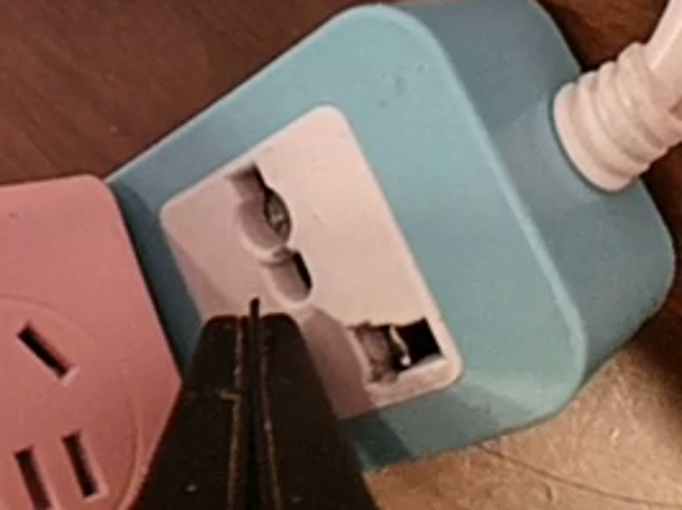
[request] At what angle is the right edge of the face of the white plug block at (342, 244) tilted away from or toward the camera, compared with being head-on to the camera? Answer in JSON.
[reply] {"direction": "toward", "degrees": 36}
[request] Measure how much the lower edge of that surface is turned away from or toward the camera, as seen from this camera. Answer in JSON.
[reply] {"direction": "away", "degrees": 17}
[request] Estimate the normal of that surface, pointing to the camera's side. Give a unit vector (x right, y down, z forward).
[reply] (-0.57, 0.24, -0.79)
